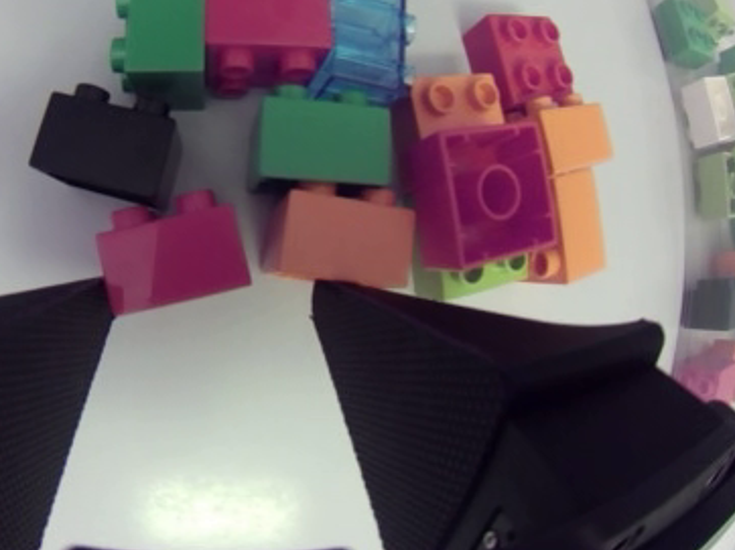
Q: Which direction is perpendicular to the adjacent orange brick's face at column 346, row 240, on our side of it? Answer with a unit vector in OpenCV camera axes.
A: (0.34, 0.08, -0.94)
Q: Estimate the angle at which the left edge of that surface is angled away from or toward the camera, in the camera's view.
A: Toward by 17°
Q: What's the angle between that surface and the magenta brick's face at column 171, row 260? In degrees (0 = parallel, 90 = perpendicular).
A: 2°
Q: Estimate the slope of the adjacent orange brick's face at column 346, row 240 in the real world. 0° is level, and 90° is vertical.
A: 1°
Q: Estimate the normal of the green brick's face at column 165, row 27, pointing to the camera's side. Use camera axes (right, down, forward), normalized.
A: (0.32, 0.07, -0.95)
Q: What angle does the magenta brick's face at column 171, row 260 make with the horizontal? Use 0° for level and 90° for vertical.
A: 2°
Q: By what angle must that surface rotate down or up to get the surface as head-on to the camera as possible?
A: Turn it up by 3°
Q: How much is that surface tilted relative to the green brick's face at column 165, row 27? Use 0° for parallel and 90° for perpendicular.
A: 1°
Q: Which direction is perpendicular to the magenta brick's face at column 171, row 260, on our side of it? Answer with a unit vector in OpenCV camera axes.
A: (0.32, 0.09, -0.94)
